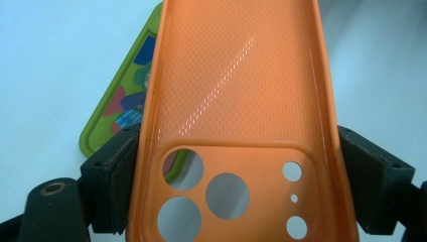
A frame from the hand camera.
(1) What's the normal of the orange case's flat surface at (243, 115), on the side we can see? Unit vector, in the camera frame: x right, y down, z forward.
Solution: x=-0.01, y=-0.36, z=-0.93
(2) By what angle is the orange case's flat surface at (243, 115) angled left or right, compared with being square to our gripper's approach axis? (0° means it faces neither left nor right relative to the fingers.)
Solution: 1 deg left
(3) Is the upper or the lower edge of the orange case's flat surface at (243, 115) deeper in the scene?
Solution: upper
